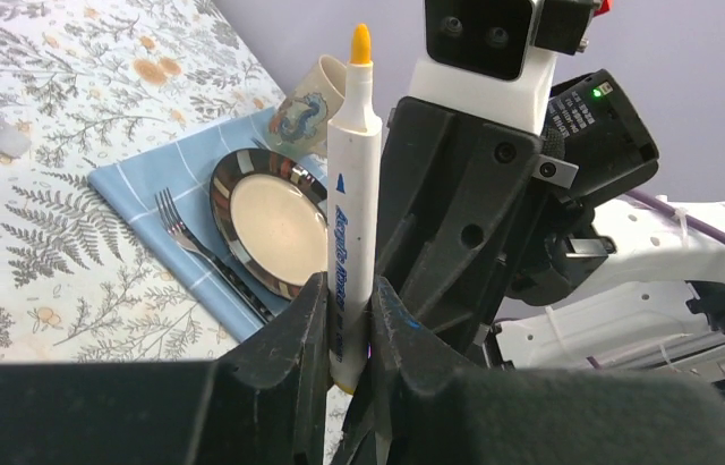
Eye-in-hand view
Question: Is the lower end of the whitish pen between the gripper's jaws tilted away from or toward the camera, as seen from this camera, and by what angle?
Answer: 33 degrees away

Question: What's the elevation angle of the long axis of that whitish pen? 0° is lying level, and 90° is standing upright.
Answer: 46 degrees

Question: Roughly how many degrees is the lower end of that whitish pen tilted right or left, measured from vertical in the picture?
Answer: 1 degree left

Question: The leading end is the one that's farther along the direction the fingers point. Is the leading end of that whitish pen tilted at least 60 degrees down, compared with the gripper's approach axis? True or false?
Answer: False

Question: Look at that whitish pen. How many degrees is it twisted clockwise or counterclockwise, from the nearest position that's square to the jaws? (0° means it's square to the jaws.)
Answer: 1 degree clockwise

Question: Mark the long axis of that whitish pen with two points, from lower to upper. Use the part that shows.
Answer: (x=349, y=392) and (x=358, y=24)

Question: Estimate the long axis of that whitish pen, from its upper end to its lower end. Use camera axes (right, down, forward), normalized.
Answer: (-0.03, 0.86, 0.50)

